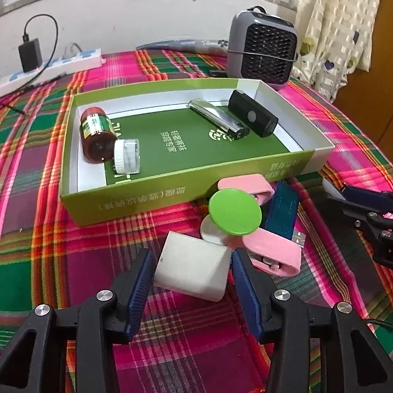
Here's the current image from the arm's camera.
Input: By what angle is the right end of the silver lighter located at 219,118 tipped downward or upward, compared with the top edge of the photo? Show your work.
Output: Ends: right 246,137; left 191,99
Result: 34° downward
